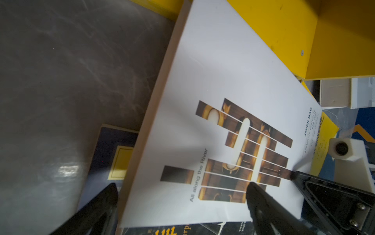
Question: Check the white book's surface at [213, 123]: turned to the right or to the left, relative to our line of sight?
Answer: to the right

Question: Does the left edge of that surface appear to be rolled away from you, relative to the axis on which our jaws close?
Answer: no

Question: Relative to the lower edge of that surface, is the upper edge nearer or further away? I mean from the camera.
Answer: nearer

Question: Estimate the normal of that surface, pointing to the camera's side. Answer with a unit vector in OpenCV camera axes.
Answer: [0.50, 0.14, -0.86]

